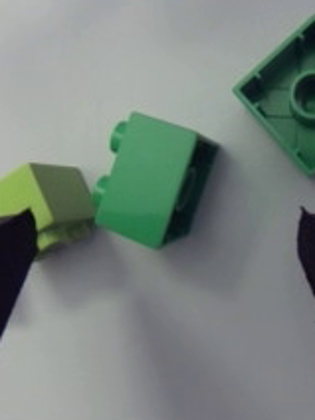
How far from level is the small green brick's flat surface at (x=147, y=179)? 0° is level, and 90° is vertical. 0 deg
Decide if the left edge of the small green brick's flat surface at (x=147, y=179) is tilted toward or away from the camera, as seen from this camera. away
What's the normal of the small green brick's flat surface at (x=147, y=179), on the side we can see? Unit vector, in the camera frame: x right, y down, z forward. x=-0.30, y=0.05, z=-0.95
